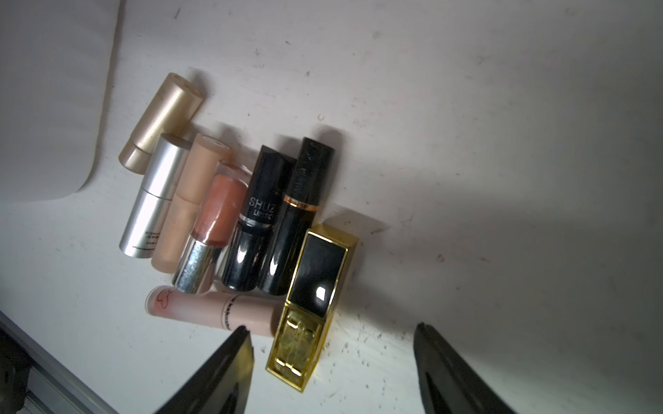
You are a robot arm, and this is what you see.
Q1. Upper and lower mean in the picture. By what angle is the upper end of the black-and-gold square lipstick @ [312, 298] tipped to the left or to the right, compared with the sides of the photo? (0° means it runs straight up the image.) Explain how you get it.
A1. Ends: upper [332, 227]; lower [287, 386]
Result: 16° right

